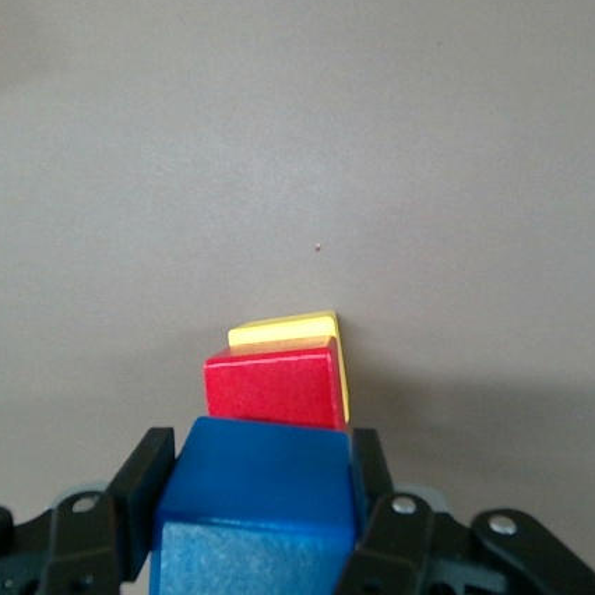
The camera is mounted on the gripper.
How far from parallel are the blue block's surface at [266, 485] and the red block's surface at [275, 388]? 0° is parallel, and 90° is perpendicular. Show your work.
Normal (right, down, forward): [0.08, -0.95, -0.30]
Other normal: [-0.20, 0.10, -0.98]
Result: 79 deg.
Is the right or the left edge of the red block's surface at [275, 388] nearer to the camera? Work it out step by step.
Normal (right, down, forward): [-0.20, 0.10, -0.98]
Result: Right.
